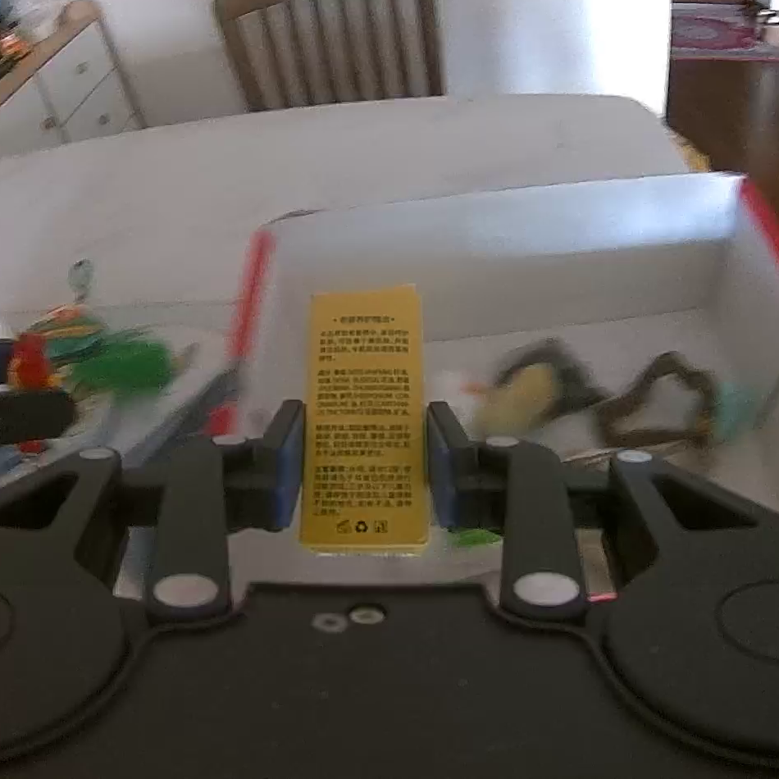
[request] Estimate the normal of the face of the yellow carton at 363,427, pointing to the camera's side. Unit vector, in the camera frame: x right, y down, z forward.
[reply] (-0.04, -0.40, -0.91)
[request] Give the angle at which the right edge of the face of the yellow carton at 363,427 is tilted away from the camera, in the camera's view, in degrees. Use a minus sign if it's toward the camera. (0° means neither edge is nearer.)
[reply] -5
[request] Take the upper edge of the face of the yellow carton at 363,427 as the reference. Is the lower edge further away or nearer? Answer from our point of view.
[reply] nearer
